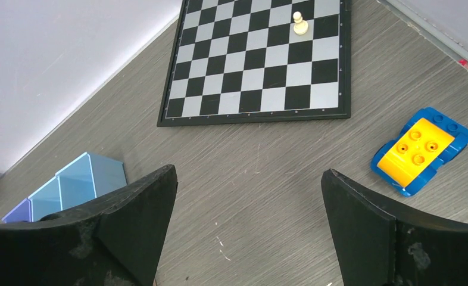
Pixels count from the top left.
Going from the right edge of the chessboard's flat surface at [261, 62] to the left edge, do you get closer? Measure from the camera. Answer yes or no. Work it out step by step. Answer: Normal (right, down, forward): [-0.47, -0.27, -0.84]
Result: No.
